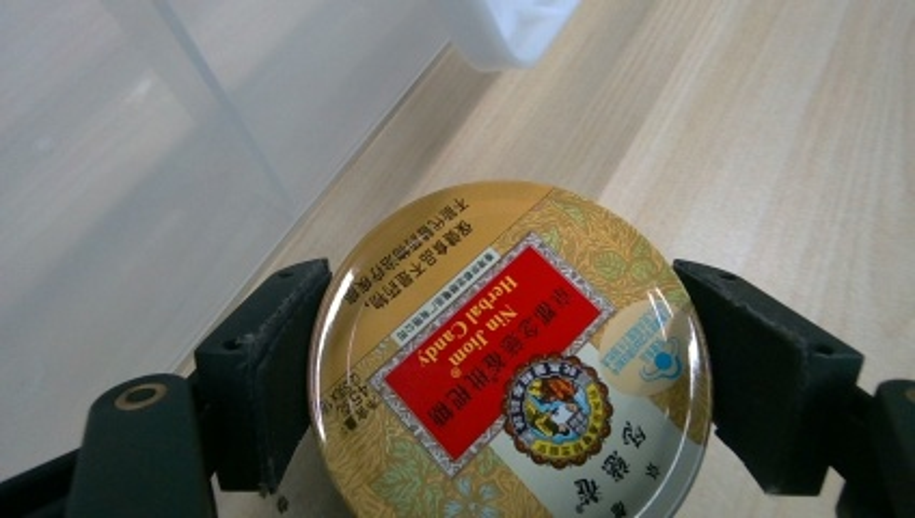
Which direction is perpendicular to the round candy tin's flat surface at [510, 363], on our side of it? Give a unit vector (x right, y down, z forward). [0.01, -0.30, -0.95]
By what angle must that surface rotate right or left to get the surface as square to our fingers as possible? turn it 1° left
